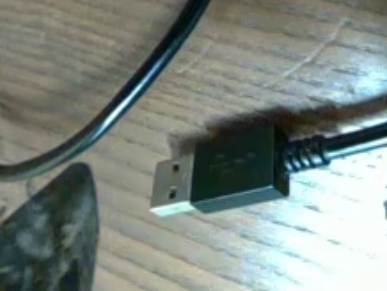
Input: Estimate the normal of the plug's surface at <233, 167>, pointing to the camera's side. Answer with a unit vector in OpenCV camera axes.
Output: x=-0.56, y=-0.40, z=-0.73
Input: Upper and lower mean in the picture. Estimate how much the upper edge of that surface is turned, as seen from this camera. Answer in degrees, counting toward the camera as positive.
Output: -25
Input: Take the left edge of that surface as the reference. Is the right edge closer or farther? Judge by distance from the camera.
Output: Closer.
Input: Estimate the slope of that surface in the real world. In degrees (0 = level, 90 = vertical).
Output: 49°.
